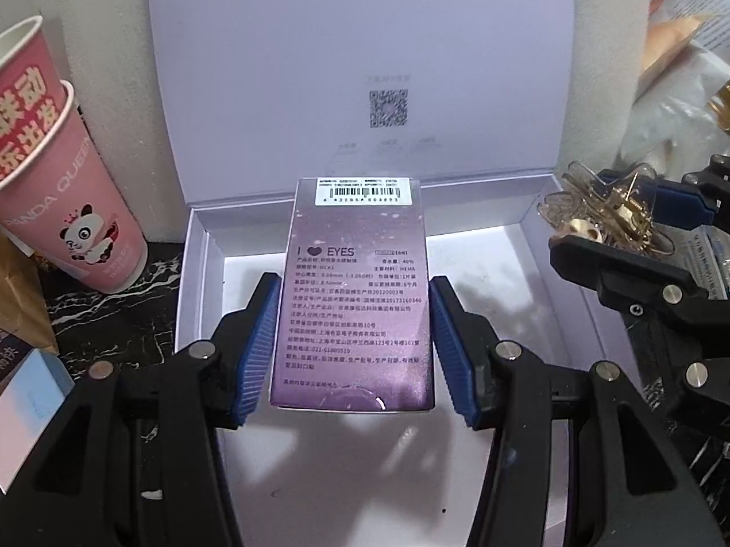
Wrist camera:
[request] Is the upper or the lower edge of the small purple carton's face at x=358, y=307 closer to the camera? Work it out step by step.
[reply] Normal (right, down, forward): (0.03, -0.42, -0.91)
Result: lower
